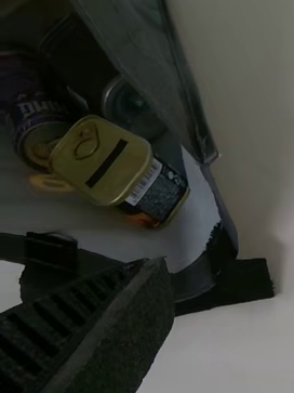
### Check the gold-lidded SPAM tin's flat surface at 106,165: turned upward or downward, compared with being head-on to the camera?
Upward.

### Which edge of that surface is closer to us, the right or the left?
The right edge.

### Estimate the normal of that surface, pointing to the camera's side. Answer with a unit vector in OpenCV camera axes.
x=-0.64, y=-0.45, z=-0.62

